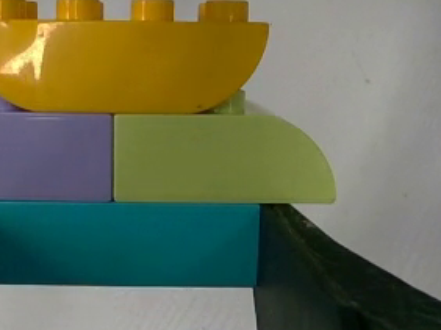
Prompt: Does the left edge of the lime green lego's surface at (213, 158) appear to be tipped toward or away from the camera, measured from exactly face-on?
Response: Toward the camera.

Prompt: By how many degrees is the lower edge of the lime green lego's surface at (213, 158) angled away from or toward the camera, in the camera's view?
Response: Away from the camera by 10°.

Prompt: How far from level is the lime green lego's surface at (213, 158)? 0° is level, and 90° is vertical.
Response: 39°.

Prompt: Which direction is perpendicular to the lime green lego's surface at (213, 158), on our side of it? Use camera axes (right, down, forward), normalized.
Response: [0.15, 0.18, -0.97]

